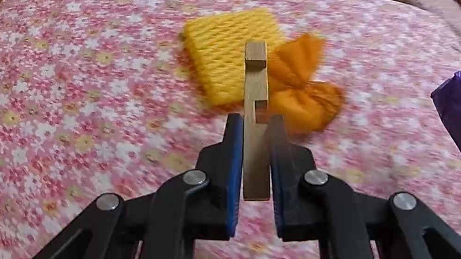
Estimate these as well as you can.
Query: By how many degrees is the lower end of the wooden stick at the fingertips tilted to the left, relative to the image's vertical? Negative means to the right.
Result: -1
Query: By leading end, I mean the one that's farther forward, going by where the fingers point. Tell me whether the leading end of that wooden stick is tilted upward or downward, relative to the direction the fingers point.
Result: up
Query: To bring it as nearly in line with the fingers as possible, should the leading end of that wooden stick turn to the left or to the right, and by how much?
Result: turn it 2° right
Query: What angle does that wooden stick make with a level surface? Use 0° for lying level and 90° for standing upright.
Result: 4°
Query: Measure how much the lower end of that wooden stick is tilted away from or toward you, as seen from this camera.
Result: 26° toward
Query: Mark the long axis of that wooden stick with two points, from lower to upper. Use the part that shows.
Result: (257, 200) and (254, 41)
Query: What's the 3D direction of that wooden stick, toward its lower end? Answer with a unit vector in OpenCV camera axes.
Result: x=-0.03, y=0.93, z=-0.37
